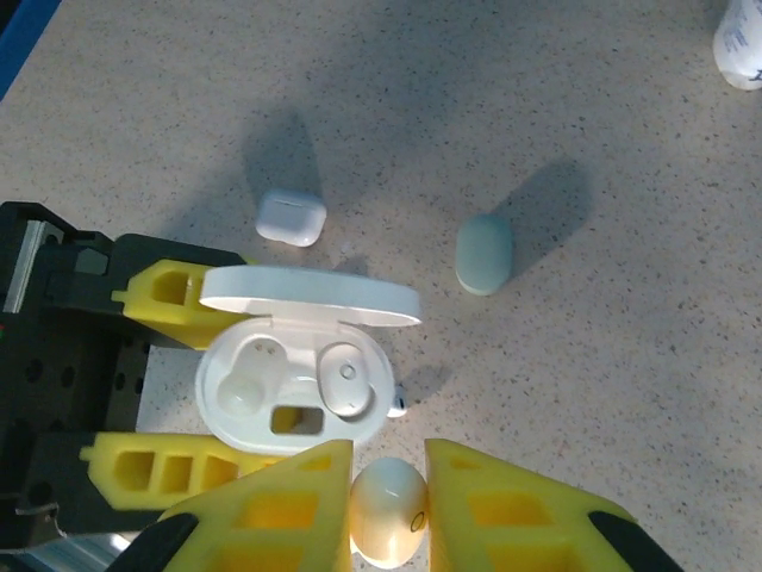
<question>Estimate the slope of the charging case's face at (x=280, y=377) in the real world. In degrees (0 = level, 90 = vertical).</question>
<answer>25 degrees</answer>
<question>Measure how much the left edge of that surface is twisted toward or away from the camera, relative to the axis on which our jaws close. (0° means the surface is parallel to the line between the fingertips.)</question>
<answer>Toward by 13 degrees</answer>
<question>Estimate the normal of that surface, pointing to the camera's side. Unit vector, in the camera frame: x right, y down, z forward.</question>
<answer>x=0.22, y=-0.15, z=-0.96</answer>
